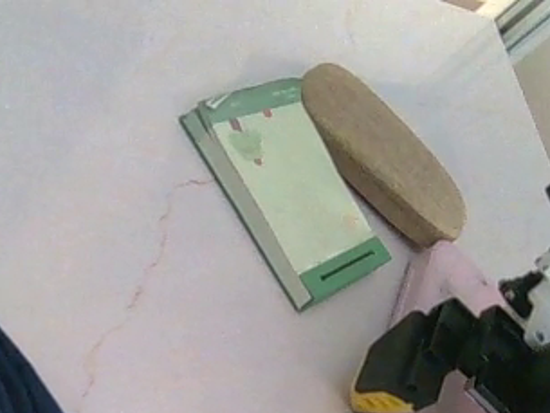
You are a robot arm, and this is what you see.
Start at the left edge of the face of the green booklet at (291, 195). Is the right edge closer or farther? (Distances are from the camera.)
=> Farther
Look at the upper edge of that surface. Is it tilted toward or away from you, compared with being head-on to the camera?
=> Away
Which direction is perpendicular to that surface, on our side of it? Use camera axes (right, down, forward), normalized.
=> x=0.61, y=-0.48, z=-0.63
